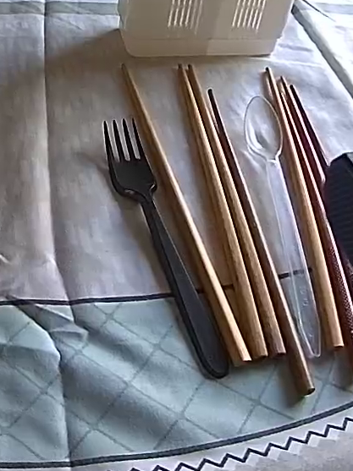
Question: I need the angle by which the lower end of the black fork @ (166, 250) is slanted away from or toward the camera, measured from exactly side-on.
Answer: 30 degrees toward.

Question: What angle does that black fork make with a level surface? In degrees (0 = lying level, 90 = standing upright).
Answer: 1 degree.

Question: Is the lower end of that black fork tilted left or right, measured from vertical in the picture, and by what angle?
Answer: 24 degrees right.

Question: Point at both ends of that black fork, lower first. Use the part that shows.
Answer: (223, 376) and (110, 120)

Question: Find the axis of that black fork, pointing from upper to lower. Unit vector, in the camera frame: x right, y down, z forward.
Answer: (0.37, 0.80, -0.48)

